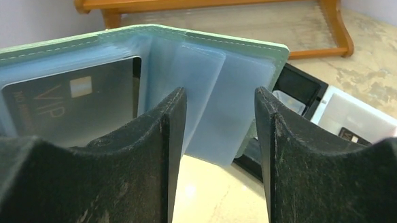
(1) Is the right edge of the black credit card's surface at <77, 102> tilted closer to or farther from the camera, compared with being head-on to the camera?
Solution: Farther from the camera
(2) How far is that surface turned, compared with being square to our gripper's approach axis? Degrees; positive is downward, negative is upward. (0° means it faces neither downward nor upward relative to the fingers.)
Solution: -11
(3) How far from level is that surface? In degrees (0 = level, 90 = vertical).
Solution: 76°
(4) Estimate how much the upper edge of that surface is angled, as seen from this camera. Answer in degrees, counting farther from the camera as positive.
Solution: -40
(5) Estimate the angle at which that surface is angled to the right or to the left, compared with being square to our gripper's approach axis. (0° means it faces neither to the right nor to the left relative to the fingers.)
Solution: To the right by 34°
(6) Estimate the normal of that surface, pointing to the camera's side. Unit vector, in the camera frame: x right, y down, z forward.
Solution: (0.50, 0.64, -0.58)
